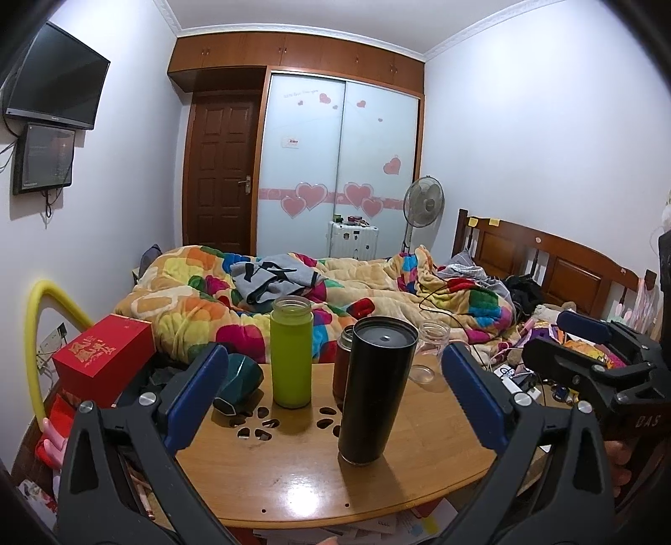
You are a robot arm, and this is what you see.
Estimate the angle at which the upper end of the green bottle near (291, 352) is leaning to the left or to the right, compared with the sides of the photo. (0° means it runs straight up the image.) 0°
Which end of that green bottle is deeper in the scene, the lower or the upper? Lower
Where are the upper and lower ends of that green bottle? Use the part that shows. (292, 295) and (292, 408)
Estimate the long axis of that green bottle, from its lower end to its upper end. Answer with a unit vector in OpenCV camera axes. (0.08, -0.97, -0.25)
